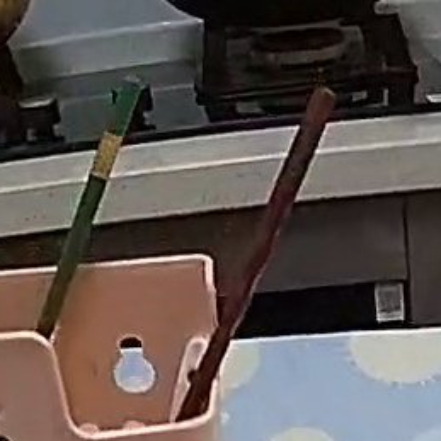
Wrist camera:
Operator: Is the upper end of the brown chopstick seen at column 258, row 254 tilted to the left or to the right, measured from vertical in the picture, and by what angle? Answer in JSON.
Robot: {"direction": "right", "degrees": 23}
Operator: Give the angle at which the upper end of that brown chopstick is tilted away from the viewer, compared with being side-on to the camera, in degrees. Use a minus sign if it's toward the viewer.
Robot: -3
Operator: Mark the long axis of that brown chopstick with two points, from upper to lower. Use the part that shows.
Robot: column 329, row 86 and column 183, row 422
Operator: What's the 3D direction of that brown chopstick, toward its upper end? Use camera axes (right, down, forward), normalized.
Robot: [0.40, -0.92, -0.03]
